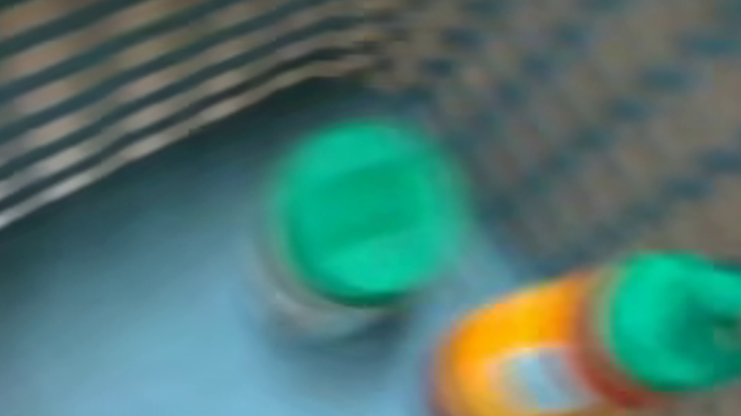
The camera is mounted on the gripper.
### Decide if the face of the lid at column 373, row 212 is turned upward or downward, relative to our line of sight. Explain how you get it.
Normal (right, down, forward): (0.27, -0.28, -0.92)
Result: upward

